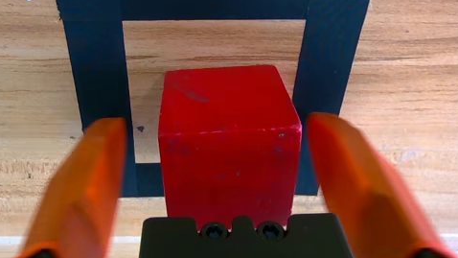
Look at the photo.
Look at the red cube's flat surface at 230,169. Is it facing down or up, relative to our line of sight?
Down
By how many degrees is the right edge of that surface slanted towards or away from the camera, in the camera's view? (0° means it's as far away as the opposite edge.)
6 degrees away
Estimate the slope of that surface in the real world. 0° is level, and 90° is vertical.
6 degrees
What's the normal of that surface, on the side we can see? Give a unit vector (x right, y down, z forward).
[0.08, 0.49, -0.87]
